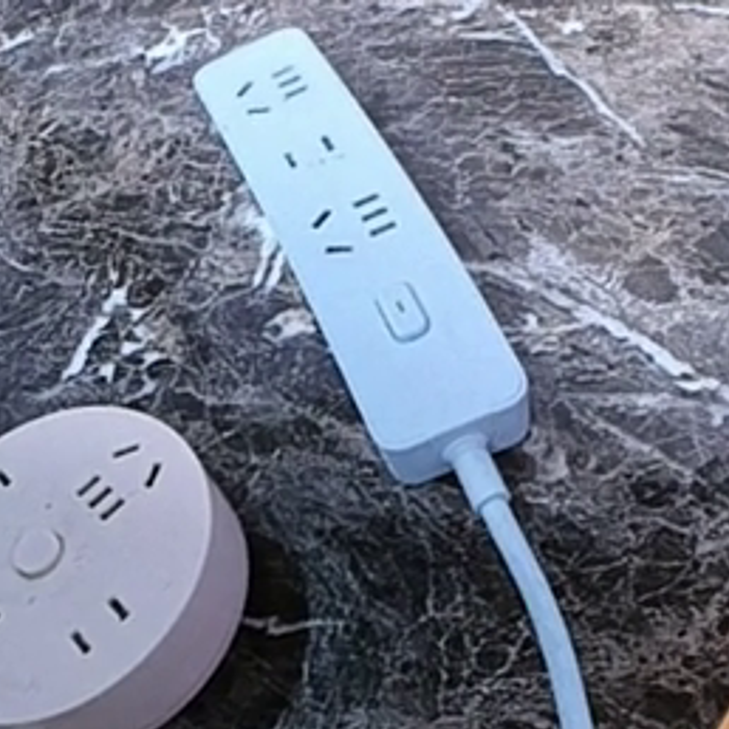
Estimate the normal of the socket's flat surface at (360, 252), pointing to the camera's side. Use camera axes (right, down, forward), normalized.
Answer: x=-0.22, y=-0.49, z=-0.84
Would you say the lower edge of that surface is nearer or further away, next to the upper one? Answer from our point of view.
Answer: nearer
